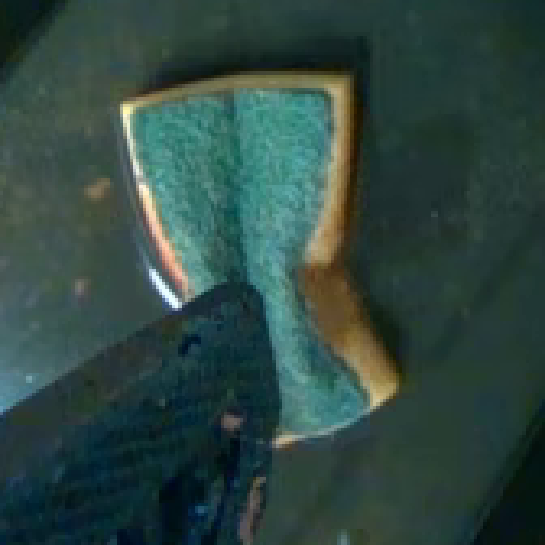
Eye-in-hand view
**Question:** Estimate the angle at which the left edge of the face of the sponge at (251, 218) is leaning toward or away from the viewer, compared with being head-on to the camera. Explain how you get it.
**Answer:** Normal (right, down, forward): (0.01, 0.20, -0.98)
Result: 1° away

